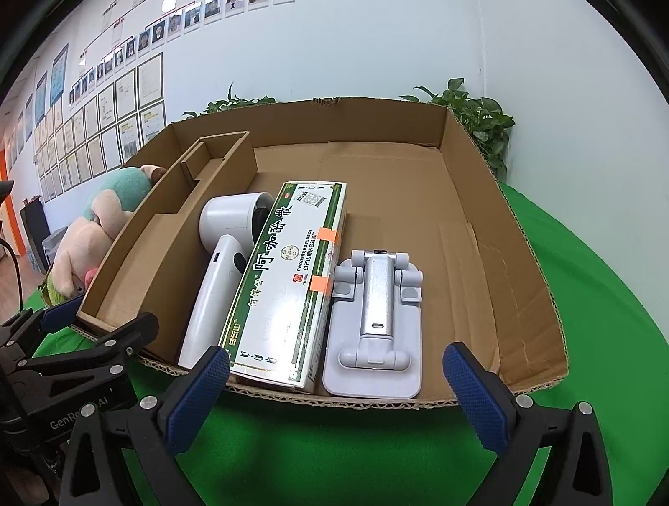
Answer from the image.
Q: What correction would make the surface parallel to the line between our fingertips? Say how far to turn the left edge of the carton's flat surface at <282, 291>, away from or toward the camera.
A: Turn it toward the camera by 4 deg.
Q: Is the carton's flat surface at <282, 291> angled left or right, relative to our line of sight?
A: Left.
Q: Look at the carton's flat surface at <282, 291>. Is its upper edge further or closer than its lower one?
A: Further.
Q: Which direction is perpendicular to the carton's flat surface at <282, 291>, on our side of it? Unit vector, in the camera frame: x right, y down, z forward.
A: x=-0.08, y=-0.62, z=-0.78
